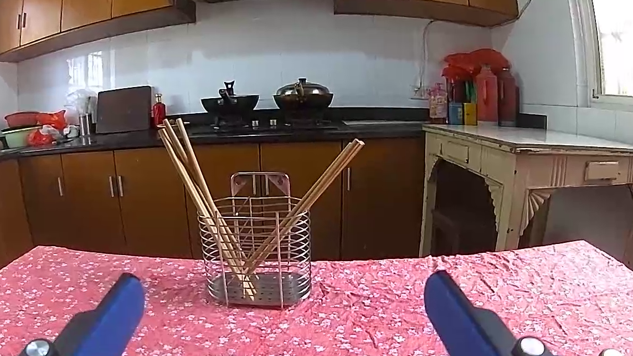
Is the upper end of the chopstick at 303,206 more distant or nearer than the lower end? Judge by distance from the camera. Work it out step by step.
Ends: upper 360,140; lower 244,271
Axis, lower to upper (right, down, forward): [0.63, -0.73, -0.27]
Result: nearer

